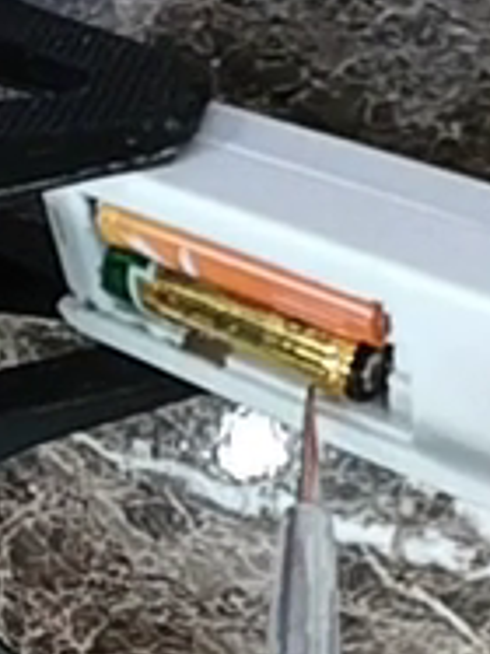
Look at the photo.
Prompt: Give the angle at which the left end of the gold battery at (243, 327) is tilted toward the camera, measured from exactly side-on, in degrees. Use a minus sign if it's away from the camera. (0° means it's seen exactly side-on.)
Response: -31

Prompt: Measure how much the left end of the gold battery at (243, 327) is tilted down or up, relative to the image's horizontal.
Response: up by 23°

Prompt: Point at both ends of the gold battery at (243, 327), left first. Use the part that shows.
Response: (102, 268) and (386, 386)

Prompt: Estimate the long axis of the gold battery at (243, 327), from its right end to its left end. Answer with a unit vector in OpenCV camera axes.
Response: [-0.80, -0.33, 0.50]

